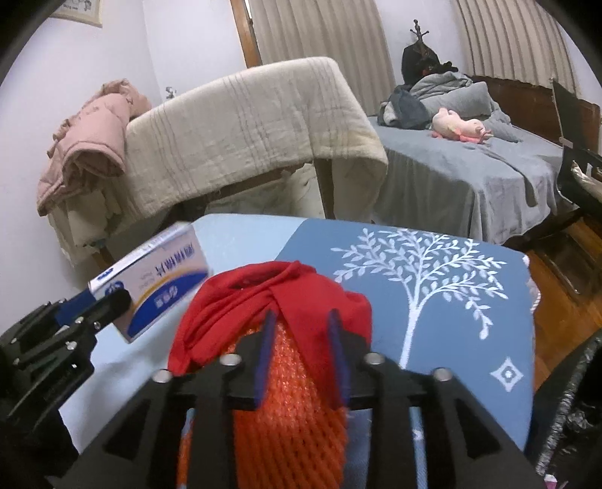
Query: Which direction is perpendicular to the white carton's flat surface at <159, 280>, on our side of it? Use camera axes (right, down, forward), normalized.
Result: (0.82, 0.15, -0.55)
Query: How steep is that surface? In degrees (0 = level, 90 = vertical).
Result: 88°
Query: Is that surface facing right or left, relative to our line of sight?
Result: right
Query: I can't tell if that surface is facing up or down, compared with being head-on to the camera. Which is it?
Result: down
